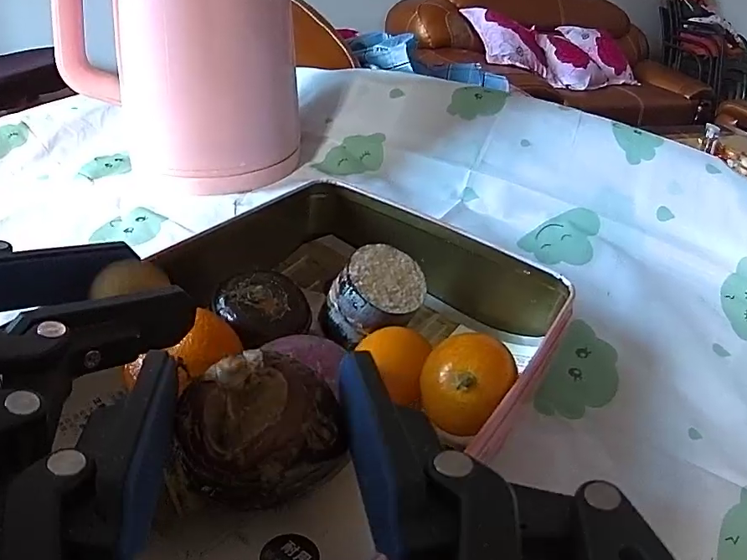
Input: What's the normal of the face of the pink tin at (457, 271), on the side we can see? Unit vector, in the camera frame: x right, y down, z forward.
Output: (-0.61, 0.44, -0.66)
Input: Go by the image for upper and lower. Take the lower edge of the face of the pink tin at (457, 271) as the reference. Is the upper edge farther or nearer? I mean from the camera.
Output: Nearer.
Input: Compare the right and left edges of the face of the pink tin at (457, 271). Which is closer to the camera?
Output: Right.
